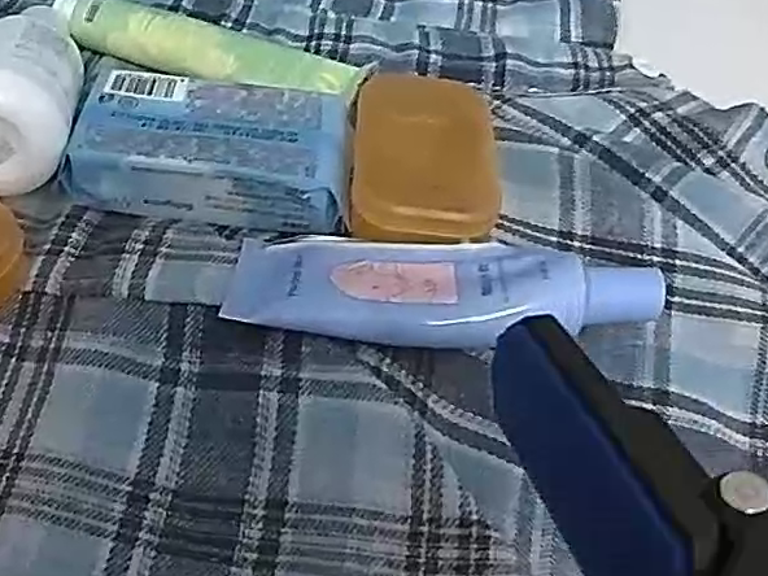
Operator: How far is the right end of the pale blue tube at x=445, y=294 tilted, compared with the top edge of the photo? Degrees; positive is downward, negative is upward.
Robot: 1
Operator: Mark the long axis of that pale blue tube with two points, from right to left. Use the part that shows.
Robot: x=665, y=290 and x=222, y=286
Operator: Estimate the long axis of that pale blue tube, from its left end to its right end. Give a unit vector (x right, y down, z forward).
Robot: x=1.00, y=0.04, z=0.02
